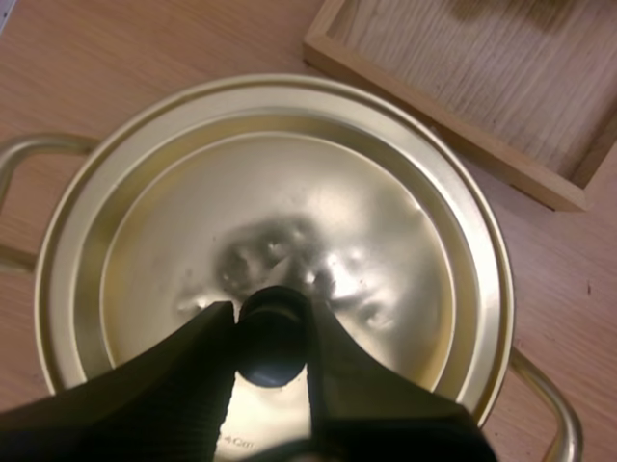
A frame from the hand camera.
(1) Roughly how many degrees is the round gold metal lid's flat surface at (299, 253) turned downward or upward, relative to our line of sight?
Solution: down by 8 deg
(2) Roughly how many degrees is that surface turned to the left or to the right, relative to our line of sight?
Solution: left by 3 deg
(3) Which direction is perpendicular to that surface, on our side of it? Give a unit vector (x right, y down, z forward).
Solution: [-0.03, 0.08, -1.00]
